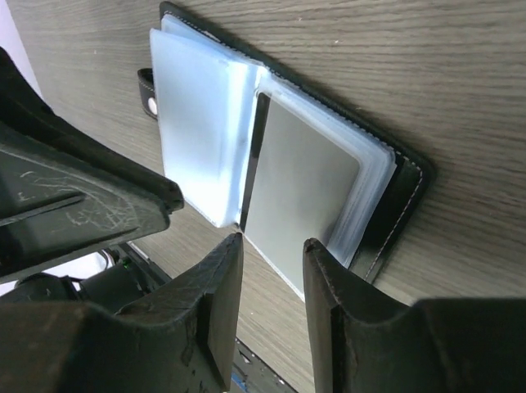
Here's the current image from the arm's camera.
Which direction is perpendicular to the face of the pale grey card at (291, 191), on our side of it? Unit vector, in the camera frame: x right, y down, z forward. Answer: [-0.76, 0.36, -0.54]
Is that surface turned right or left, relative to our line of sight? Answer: left
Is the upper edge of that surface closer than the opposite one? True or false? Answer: true
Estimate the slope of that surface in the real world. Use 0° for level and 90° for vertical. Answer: 1 degree
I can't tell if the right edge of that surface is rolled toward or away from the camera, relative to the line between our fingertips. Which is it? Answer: toward the camera
